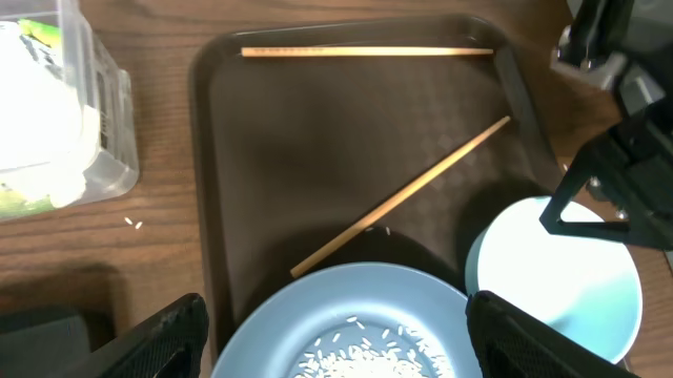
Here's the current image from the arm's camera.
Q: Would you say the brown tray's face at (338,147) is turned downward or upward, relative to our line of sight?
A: upward
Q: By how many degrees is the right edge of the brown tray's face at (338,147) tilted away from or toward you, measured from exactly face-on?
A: 6° away from me
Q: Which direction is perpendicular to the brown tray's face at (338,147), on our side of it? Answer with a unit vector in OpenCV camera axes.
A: x=0.10, y=-0.27, z=-0.96
